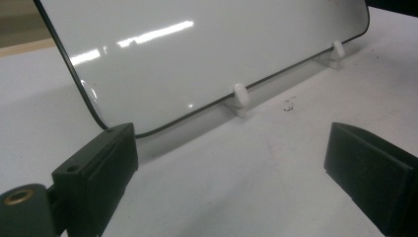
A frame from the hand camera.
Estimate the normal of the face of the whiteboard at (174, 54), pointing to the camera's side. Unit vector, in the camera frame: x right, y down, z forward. (0.44, -0.01, -0.90)
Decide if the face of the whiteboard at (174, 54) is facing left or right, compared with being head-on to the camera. right
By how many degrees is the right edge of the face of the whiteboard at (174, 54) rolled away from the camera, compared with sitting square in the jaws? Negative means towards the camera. 26
